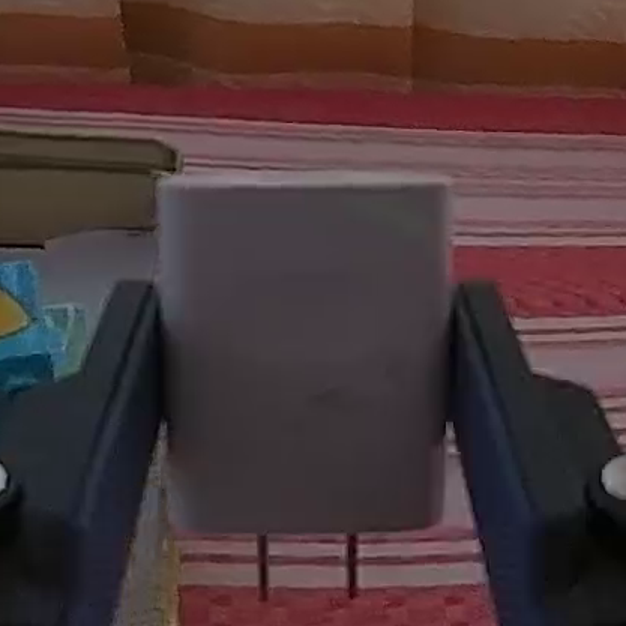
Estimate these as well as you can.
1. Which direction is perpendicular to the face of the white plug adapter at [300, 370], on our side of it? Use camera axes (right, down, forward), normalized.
(0.01, 0.21, -0.98)
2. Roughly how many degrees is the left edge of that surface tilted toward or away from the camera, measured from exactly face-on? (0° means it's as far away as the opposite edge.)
0 degrees
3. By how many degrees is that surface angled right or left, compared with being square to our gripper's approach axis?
1 degree left
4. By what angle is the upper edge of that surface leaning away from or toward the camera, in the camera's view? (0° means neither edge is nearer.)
15 degrees toward
